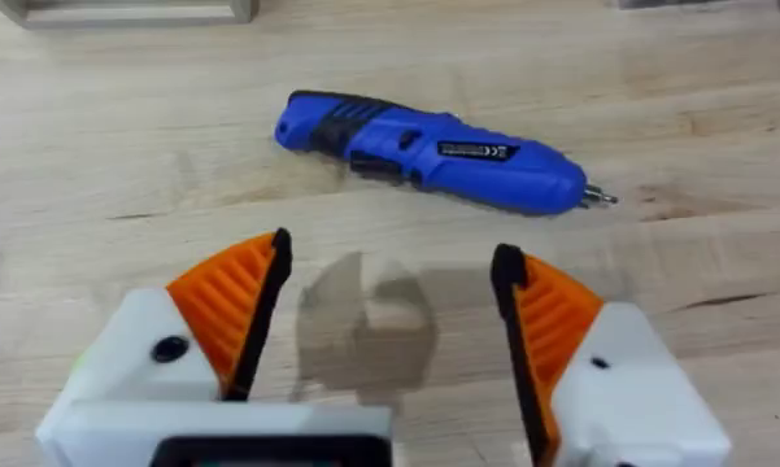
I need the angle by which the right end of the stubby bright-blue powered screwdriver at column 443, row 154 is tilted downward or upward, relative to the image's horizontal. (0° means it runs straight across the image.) 15° down
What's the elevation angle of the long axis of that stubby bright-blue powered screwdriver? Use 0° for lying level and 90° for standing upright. 2°
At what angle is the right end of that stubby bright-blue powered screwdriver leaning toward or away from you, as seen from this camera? 4° toward
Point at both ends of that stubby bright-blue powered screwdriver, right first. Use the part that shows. column 617, row 201 and column 280, row 109
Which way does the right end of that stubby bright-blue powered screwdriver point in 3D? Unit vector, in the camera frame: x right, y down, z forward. (0.95, 0.29, -0.12)
